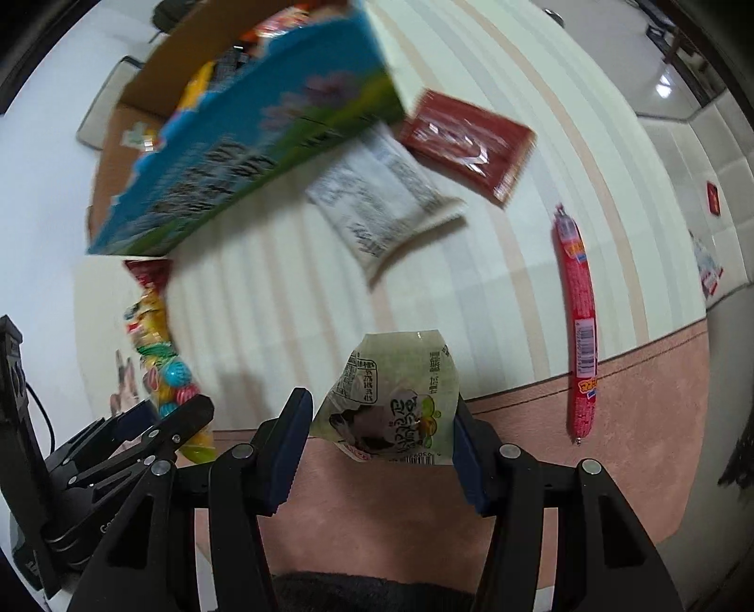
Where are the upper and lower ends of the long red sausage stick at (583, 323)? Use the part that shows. (561, 204) and (581, 443)
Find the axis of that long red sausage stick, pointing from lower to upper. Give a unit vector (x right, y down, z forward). x=-0.17, y=-0.98, z=-0.01
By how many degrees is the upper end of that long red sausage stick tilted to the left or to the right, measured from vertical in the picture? 5 deg left
